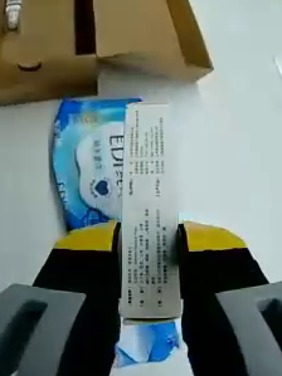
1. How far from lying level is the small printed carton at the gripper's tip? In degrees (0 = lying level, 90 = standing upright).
9 degrees
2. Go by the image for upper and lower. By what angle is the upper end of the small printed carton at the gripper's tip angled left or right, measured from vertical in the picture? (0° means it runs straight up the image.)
Left by 1 degree
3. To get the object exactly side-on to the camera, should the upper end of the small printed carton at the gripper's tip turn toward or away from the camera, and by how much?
Turn it toward the camera by 14 degrees
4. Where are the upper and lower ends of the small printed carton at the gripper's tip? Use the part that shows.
column 145, row 103 and column 150, row 319
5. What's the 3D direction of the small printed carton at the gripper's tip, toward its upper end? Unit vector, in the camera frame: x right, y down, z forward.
(-0.01, -0.96, 0.30)
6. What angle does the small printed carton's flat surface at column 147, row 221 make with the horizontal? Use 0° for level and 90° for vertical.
14 degrees
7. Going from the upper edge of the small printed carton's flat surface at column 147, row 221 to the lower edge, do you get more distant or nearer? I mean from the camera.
Nearer
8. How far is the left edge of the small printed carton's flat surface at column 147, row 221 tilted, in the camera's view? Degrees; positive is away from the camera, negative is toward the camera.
3
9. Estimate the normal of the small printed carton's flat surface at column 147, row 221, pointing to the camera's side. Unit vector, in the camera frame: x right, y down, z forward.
(-0.08, -0.29, -0.95)
